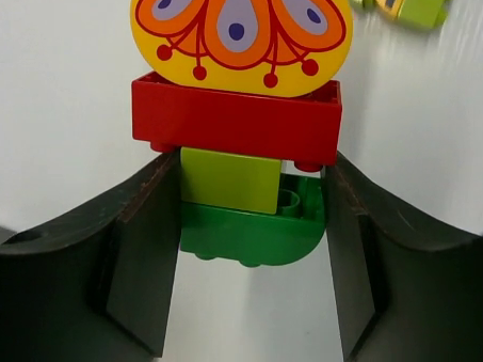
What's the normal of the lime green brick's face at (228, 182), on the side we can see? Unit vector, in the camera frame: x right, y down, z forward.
(-0.22, 0.46, -0.86)

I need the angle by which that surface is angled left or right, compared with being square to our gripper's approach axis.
11 degrees left

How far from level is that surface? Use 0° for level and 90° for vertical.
14 degrees

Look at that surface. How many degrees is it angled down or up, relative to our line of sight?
28 degrees down

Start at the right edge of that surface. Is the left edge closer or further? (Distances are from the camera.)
further

